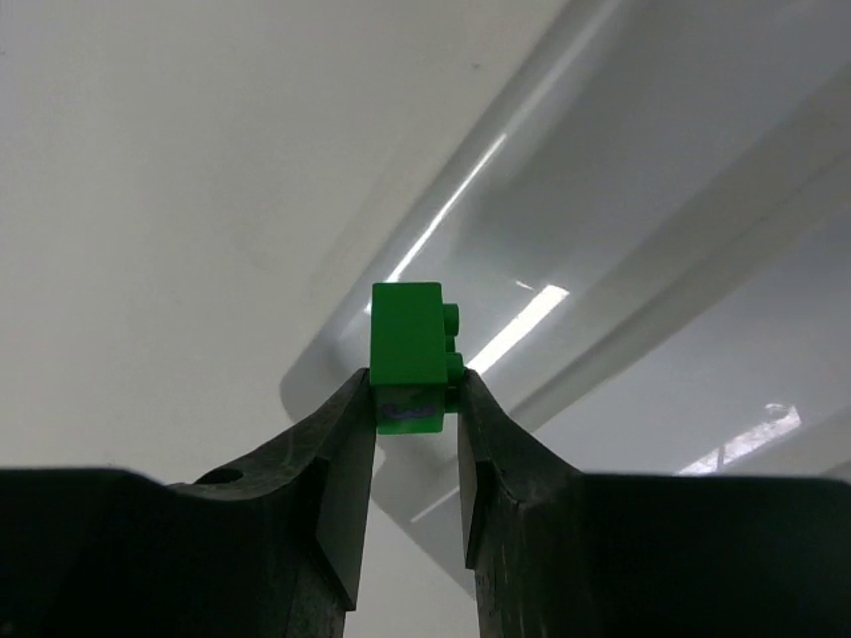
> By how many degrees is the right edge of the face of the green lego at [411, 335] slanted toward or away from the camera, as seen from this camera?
toward the camera by 2°
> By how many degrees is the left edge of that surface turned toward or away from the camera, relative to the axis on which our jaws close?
toward the camera by 1°
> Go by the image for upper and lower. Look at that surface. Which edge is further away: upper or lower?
the upper edge
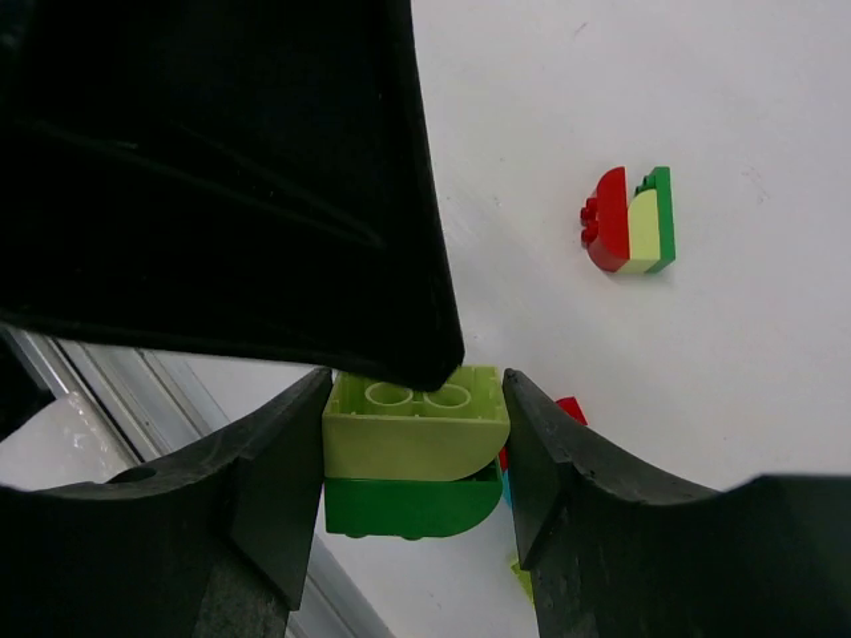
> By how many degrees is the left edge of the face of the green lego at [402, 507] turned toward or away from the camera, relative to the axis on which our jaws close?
toward the camera by 1°
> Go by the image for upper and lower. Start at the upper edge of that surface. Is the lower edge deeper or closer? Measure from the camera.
deeper
